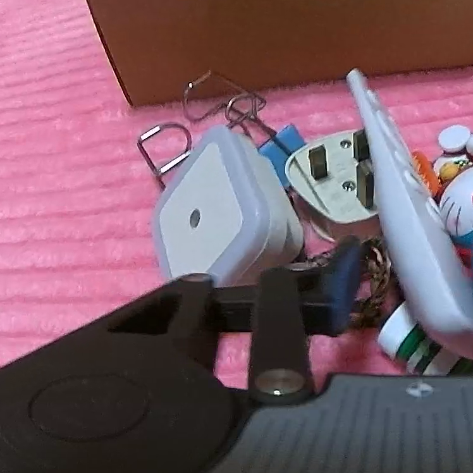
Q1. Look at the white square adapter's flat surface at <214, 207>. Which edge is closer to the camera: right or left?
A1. right

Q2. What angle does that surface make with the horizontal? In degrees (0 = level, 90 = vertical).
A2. 38 degrees

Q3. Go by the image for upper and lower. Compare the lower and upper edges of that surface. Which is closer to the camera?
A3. lower

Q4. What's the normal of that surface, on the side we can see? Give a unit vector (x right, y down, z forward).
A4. x=-0.77, y=-0.23, z=-0.59

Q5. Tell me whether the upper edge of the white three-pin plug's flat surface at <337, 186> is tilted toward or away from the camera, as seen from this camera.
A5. away

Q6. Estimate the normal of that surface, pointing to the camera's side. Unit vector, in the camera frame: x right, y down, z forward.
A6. x=-0.23, y=-0.49, z=-0.84

